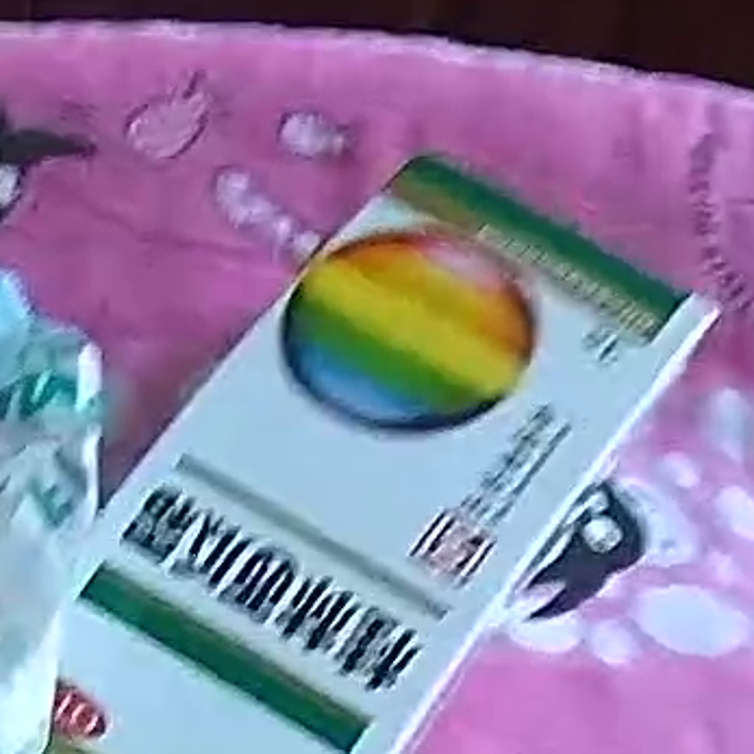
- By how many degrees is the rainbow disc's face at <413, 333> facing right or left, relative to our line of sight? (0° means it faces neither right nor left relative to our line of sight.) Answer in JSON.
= {"direction": "right", "degrees": 5}
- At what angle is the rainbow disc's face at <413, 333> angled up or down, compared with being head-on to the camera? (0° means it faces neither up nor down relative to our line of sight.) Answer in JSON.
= {"direction": "up", "degrees": 32}
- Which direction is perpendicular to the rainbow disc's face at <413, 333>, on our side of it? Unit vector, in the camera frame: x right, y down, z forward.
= [0.05, -0.51, -0.86]
